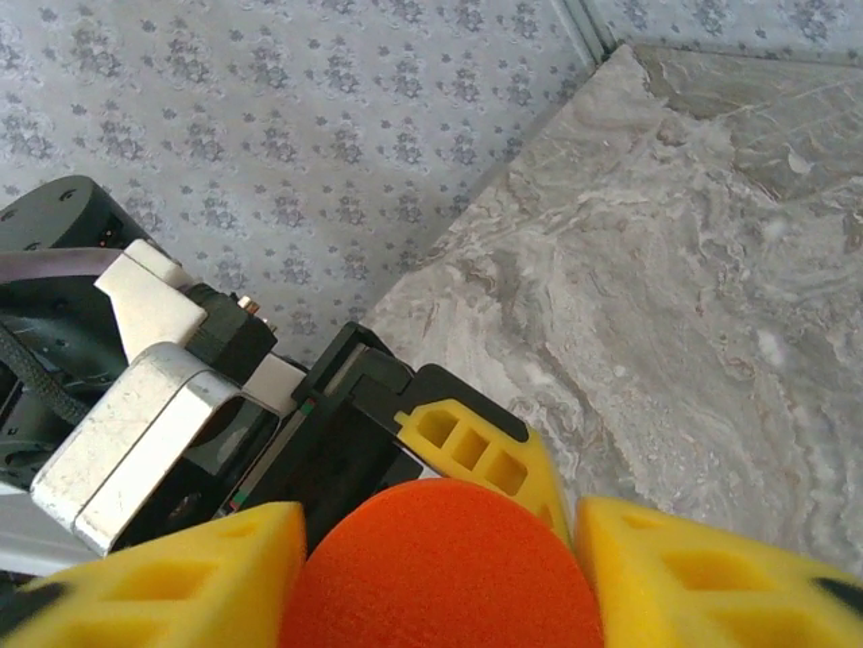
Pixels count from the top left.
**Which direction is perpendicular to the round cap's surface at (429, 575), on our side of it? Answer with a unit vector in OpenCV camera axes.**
[-0.04, -0.48, -0.88]

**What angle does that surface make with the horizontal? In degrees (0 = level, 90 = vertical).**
36°

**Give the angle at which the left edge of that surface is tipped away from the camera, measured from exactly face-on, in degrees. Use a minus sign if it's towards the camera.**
3

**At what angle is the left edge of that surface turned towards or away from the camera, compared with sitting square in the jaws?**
away by 1°

